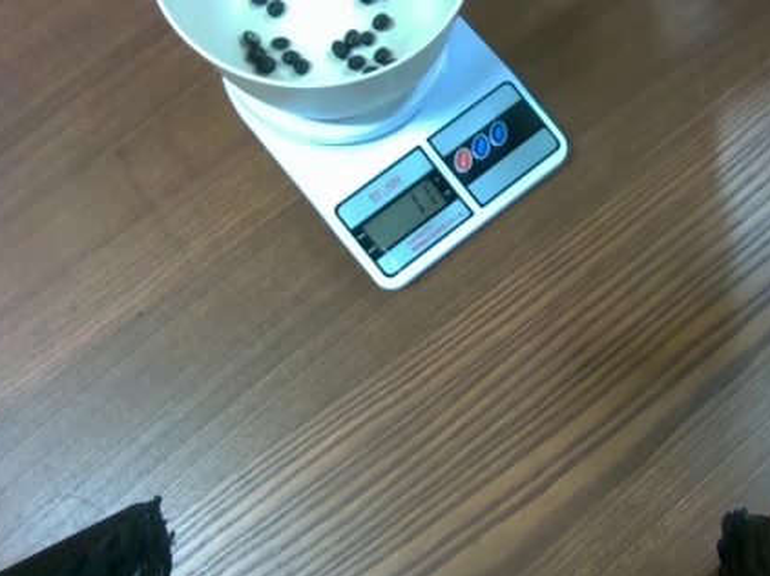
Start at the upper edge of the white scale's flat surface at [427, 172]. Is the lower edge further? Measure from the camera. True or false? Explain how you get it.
Normal (right, down, forward): (-0.02, -0.16, -0.99)
Result: False
